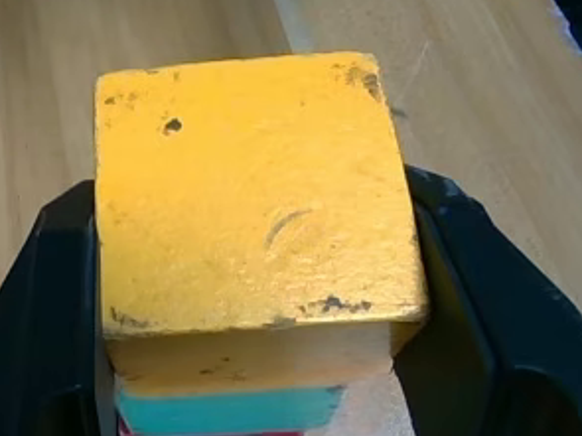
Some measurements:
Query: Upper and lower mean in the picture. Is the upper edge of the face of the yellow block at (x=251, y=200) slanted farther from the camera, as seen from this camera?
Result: yes
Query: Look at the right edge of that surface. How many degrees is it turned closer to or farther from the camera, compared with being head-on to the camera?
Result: 2 deg farther
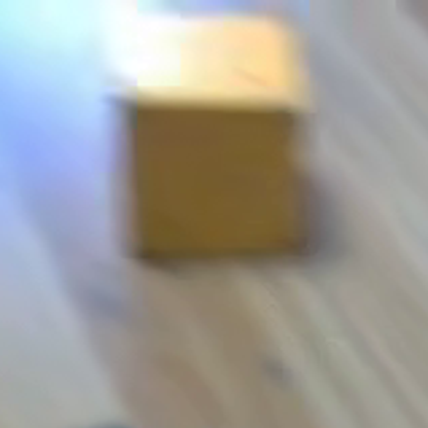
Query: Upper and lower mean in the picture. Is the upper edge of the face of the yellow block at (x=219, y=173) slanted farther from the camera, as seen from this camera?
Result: no
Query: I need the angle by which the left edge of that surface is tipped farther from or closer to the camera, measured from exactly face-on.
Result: 4 deg closer
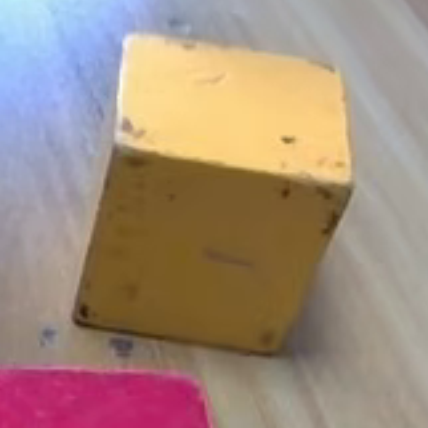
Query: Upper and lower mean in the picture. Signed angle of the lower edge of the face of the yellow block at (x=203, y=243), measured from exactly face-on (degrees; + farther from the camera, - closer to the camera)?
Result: 35
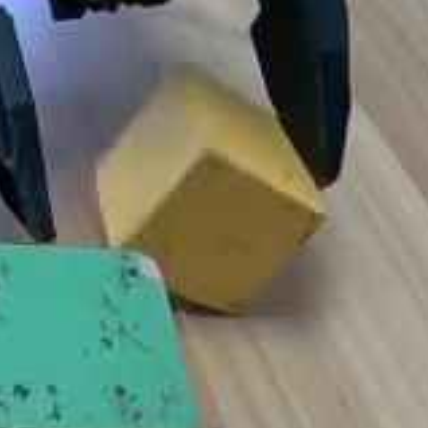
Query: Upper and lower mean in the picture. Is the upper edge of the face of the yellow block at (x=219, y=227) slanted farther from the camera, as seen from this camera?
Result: no
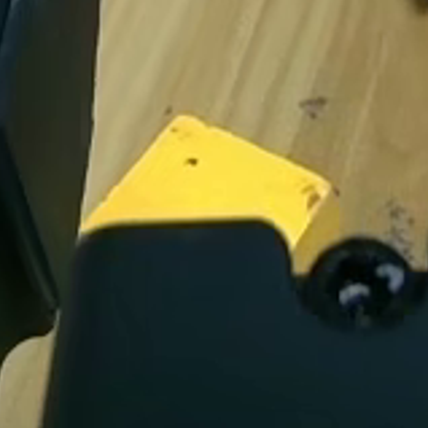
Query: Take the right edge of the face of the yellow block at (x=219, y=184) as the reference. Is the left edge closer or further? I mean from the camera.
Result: further
